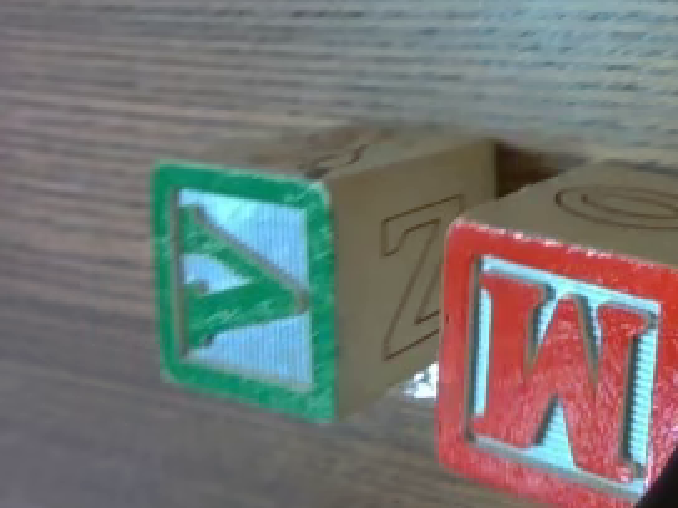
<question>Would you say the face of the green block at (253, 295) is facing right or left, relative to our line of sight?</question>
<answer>left</answer>
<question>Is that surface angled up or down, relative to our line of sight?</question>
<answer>down</answer>
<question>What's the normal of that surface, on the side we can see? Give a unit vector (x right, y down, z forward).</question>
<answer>[-0.71, 0.27, -0.65]</answer>
